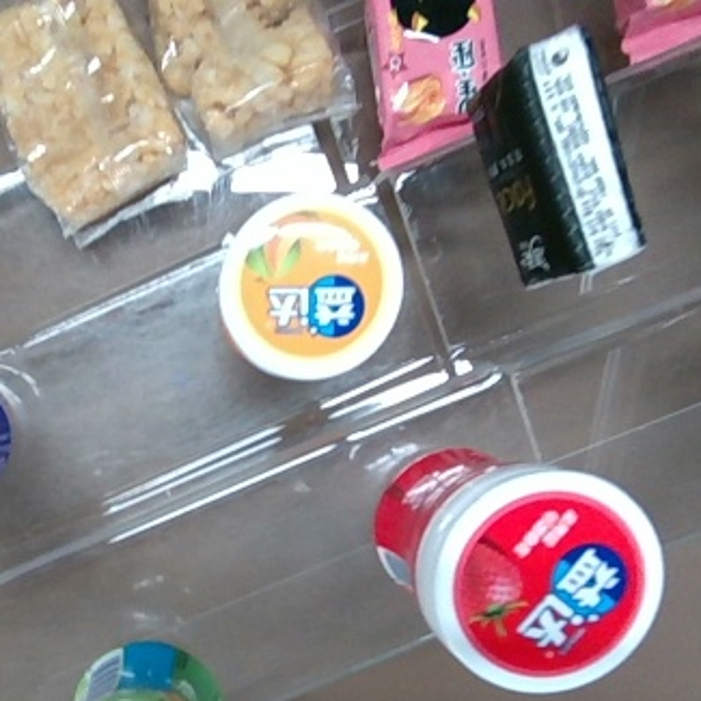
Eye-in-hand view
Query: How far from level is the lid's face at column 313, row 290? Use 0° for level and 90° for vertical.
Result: 1 deg
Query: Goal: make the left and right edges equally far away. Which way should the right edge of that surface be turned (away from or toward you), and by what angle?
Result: Turn it 8 deg toward me
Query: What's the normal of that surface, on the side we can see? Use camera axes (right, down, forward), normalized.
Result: x=0.18, y=-0.01, z=-0.98
